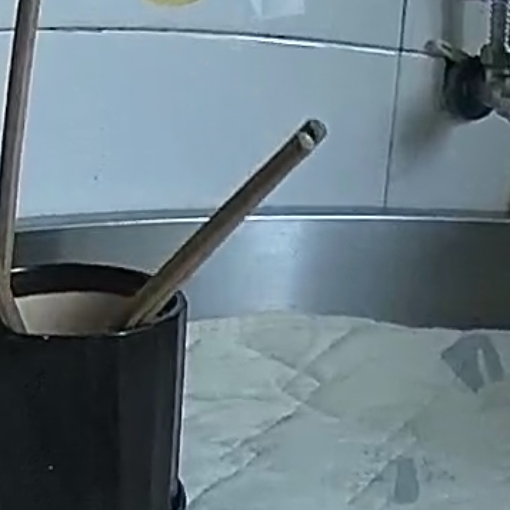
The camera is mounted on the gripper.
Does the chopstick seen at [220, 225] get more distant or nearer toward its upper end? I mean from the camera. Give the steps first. Ends: upper [322, 123]; lower [120, 330]
Axis, lower to upper (right, down, forward): x=0.60, y=-0.58, z=-0.55
Result: Nearer.
